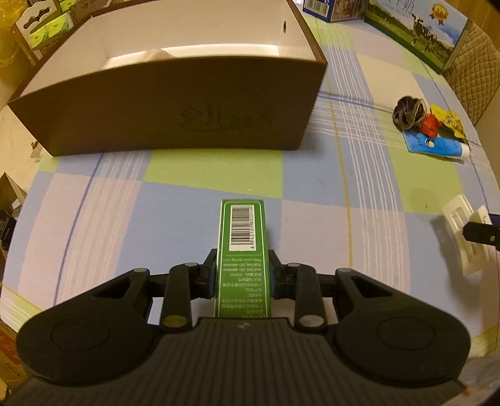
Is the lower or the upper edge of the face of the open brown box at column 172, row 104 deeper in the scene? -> Lower.
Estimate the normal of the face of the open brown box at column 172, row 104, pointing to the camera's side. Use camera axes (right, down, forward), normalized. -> x=0.01, y=0.92, z=-0.39
